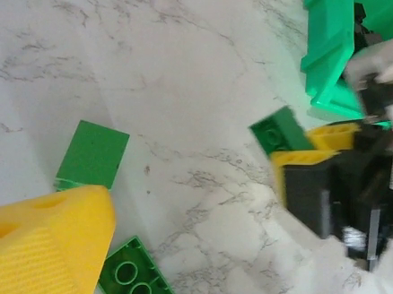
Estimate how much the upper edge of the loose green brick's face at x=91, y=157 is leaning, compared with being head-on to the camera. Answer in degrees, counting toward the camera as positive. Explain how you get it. Normal (right, down, forward): x=0.35, y=-0.23, z=-0.91
Result: -12
